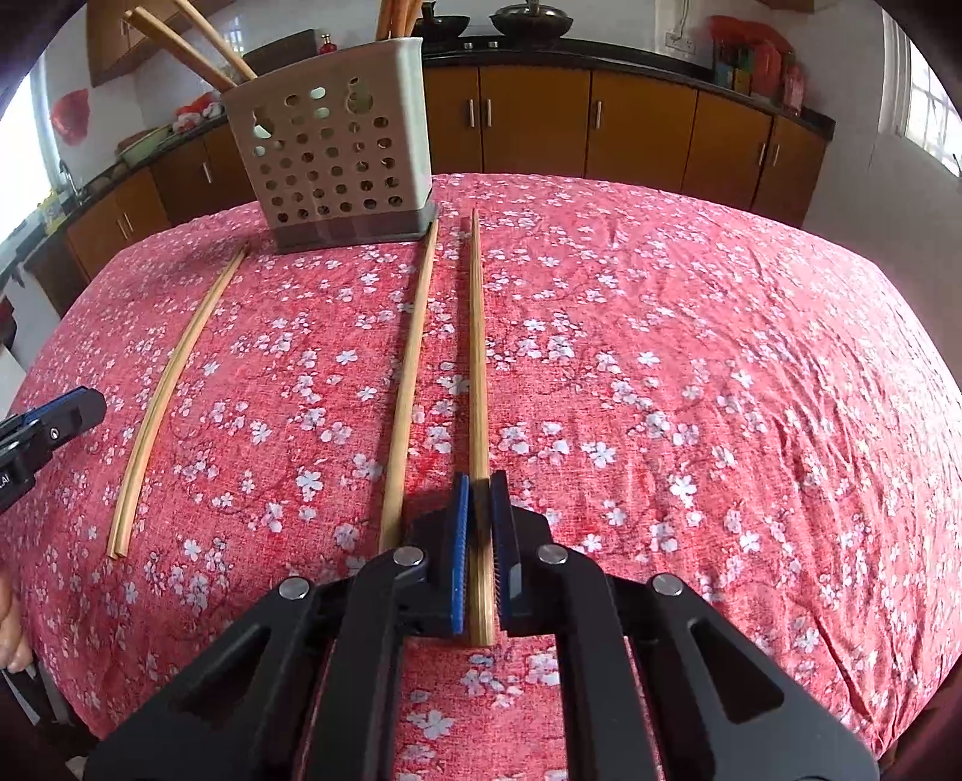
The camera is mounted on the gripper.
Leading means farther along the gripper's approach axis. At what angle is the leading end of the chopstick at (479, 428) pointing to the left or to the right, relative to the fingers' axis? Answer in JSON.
{"direction": "left", "degrees": 1}
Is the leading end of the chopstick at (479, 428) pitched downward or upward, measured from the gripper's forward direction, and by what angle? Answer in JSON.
{"direction": "up", "degrees": 36}
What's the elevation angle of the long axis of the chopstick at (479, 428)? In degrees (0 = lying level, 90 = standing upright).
1 degree
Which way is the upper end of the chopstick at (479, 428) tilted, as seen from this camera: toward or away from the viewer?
away
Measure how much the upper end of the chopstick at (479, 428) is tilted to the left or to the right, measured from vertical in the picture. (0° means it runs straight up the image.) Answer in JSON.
{"direction": "left", "degrees": 1}
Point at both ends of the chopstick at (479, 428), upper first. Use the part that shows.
(474, 209) and (483, 646)
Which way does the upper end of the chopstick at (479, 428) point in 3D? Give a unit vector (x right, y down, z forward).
(-0.02, -0.77, 0.63)
